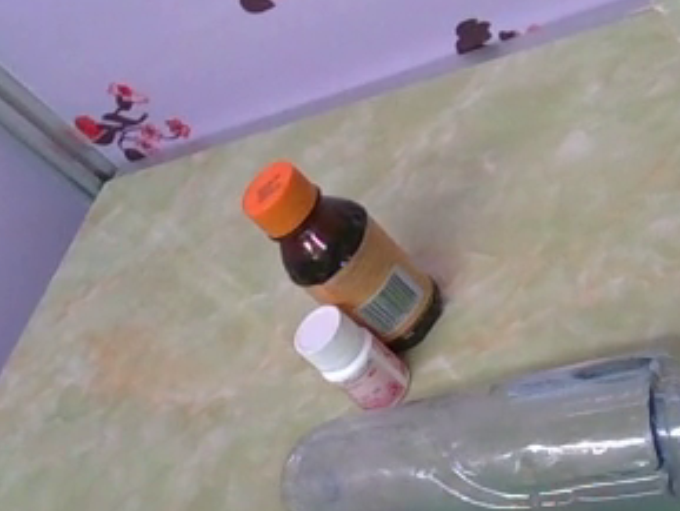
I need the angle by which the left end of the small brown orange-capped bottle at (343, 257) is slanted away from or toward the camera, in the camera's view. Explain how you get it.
Ends: left (253, 181); right (430, 329)
Axis, right to left (right, down, forward): [-0.71, -0.60, -0.37]
Result: 22 degrees toward.

